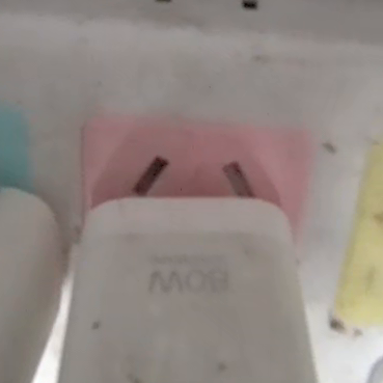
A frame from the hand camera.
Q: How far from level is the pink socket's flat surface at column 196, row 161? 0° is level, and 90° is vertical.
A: 6°
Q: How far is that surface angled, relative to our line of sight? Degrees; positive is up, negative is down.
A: -26
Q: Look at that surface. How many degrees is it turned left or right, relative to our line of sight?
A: 0°
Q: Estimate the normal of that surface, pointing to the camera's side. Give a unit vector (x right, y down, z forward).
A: [-0.01, 0.47, -0.88]
